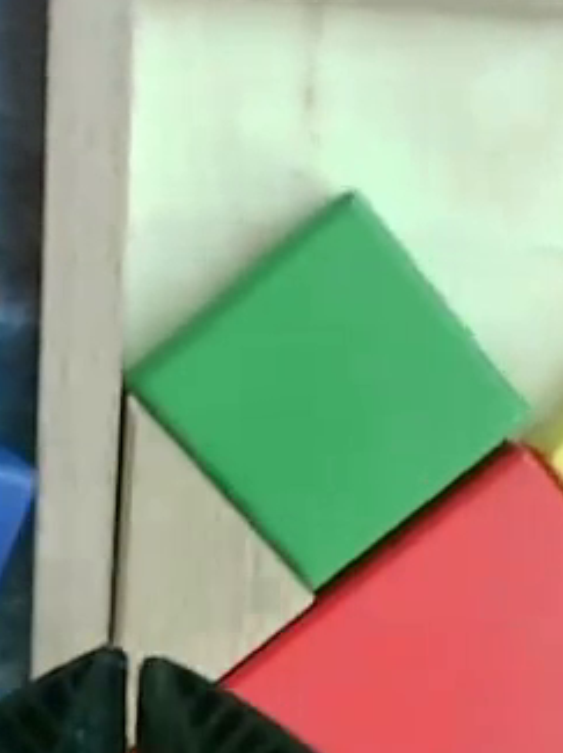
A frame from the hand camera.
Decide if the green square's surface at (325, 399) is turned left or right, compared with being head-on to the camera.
Right.
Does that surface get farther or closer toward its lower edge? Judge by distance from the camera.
Farther.
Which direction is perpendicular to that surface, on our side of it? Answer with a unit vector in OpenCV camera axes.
x=0.14, y=0.13, z=-0.98
